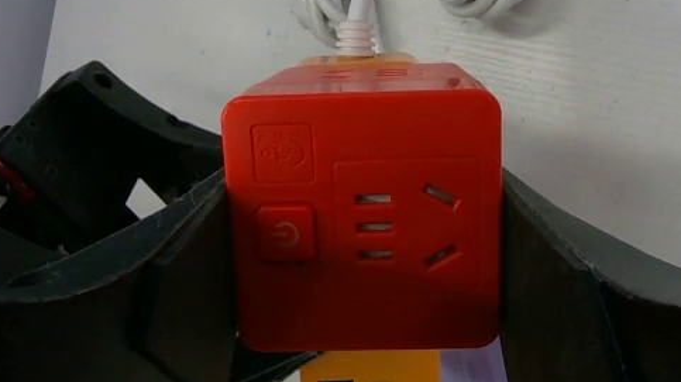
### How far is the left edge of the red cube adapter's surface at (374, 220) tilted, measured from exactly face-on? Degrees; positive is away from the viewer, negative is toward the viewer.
2

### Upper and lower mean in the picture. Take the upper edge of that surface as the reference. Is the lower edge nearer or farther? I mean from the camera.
farther

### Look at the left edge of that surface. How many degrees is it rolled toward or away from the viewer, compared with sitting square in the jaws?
away from the viewer by 1°

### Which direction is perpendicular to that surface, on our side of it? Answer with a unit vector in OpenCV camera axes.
[-0.08, 0.30, -0.95]

